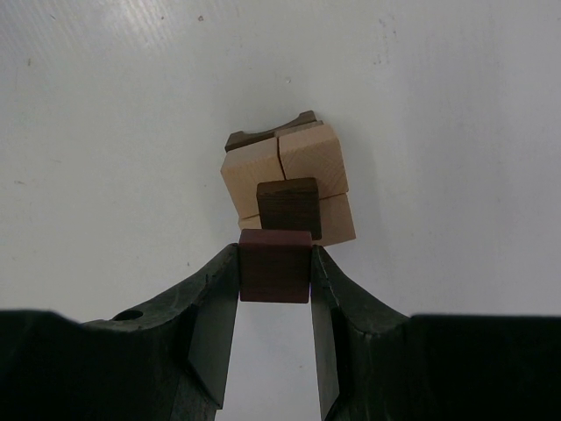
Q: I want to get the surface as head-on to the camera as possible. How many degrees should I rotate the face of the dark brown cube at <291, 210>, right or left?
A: 0°
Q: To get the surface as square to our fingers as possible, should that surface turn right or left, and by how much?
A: 0°
